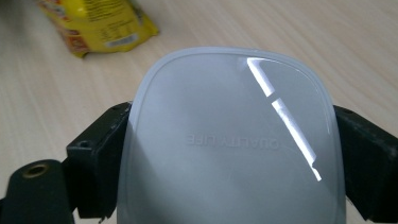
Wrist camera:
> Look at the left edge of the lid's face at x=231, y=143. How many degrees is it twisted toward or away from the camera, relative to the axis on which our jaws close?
away by 1 degree
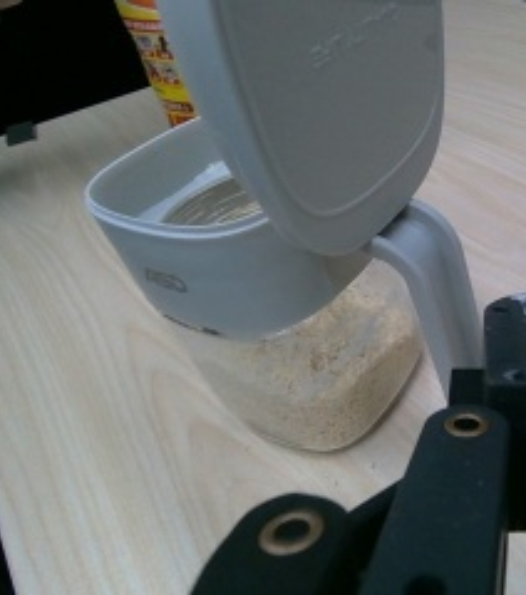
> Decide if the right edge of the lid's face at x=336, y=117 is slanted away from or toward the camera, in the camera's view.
away
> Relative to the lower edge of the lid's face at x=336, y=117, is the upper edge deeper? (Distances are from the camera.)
no
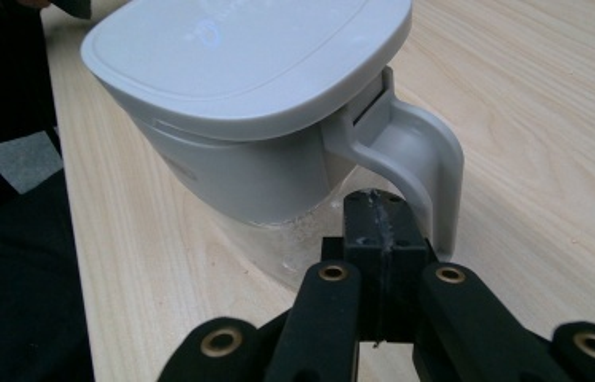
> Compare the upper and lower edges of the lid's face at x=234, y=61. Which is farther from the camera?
upper
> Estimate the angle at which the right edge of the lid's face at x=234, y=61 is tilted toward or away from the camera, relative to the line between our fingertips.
toward by 8 degrees
